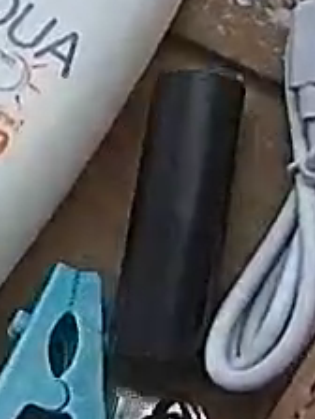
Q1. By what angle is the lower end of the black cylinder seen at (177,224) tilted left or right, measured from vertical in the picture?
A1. left by 10°

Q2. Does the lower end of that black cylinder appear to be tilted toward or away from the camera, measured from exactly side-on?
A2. toward

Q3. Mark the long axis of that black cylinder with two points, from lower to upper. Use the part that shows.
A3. (149,382) and (203,65)

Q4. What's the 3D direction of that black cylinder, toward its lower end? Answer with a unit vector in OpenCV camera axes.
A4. x=-0.16, y=0.96, z=-0.22

